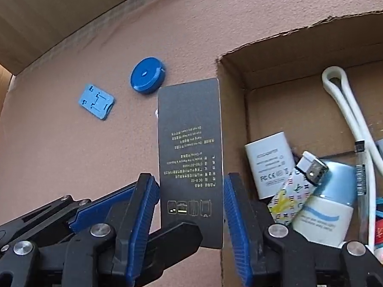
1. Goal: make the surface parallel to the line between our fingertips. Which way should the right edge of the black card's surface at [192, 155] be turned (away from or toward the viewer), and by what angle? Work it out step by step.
Normal (right, down, forward): x=-0.44, y=-0.07, z=-0.90
Line between the fingertips: x=1.00, y=0.00, z=0.01
Result: Turn it 27° away from the viewer.
